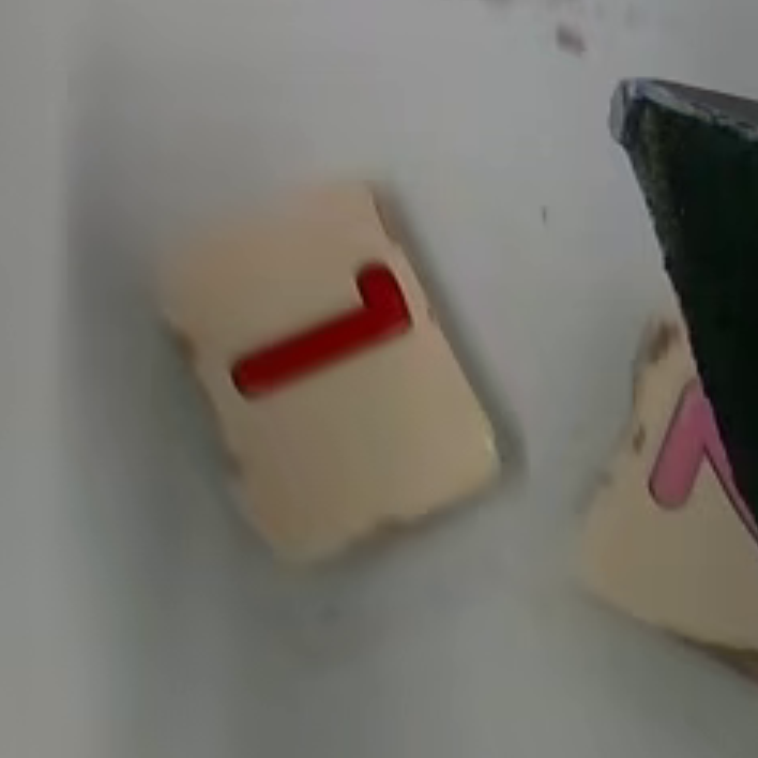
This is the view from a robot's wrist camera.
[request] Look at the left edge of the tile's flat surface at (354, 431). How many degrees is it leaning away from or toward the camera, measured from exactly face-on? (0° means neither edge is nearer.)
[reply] 13° toward the camera
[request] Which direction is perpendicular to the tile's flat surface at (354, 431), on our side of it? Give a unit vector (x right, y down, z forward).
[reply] x=0.25, y=0.01, z=-0.97
